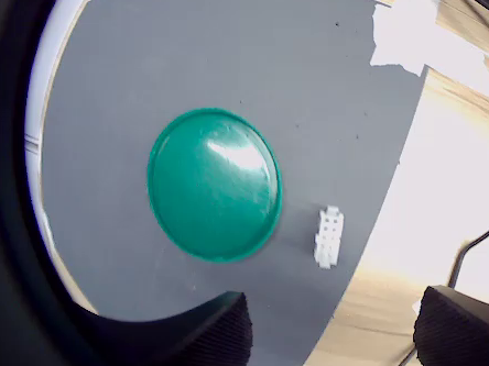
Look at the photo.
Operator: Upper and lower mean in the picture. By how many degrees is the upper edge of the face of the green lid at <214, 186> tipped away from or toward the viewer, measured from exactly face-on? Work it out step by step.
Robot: Normal (right, down, forward): [-0.24, 0.00, -0.97]
Result: Toward the viewer by 1 degree.
